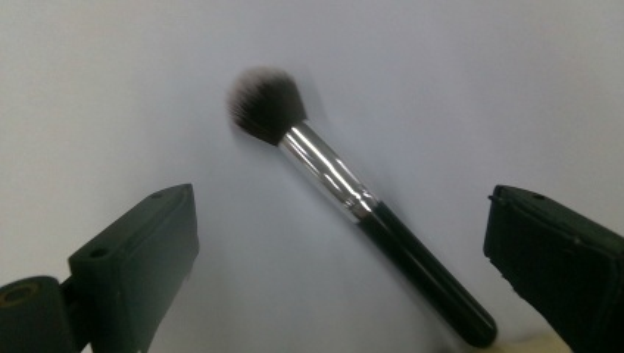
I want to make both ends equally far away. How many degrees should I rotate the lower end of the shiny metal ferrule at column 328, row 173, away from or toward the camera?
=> Turn it 1 degree away from the camera.
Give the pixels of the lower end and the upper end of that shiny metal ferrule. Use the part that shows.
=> column 368, row 214 and column 288, row 132
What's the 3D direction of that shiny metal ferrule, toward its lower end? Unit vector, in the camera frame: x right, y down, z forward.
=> [0.70, 0.72, -0.04]
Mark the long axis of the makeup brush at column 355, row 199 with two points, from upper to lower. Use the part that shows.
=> column 238, row 77 and column 492, row 342
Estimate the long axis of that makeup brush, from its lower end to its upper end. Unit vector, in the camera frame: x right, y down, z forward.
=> [-0.69, -0.72, 0.02]
